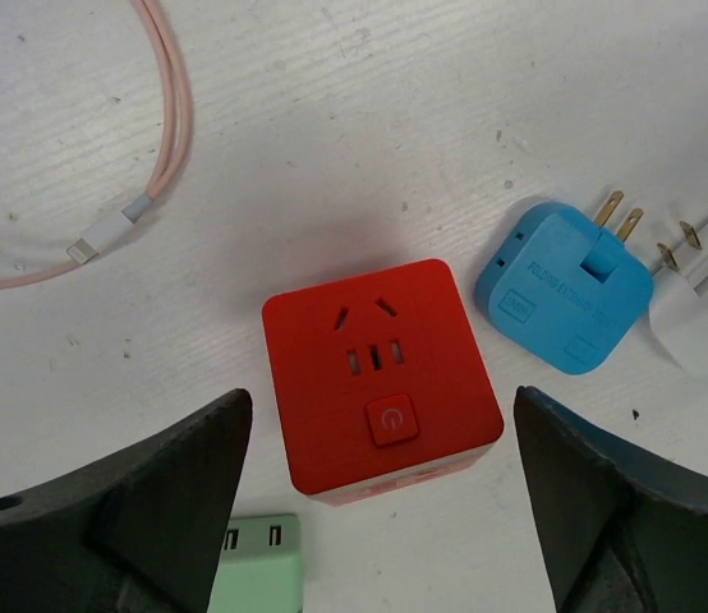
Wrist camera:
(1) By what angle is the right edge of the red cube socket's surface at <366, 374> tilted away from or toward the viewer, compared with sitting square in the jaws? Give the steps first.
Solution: Normal (right, down, forward): (-0.09, -0.36, -0.93)
Line between the fingertips: (1.00, 0.00, -0.10)
Result: 0 degrees.
